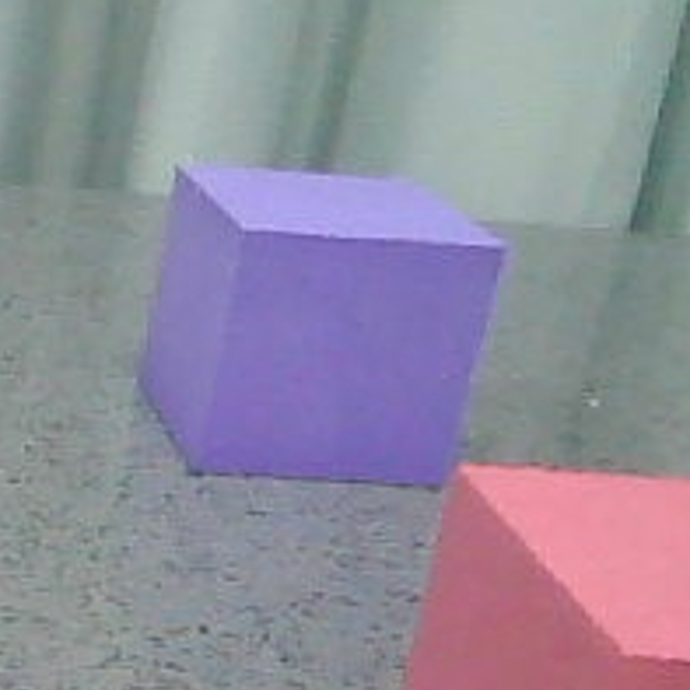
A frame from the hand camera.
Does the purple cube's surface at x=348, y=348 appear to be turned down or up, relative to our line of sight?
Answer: Down
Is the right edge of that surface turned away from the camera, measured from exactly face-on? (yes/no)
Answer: Yes
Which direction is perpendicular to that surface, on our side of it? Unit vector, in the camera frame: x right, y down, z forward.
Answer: (0.30, 0.36, -0.89)
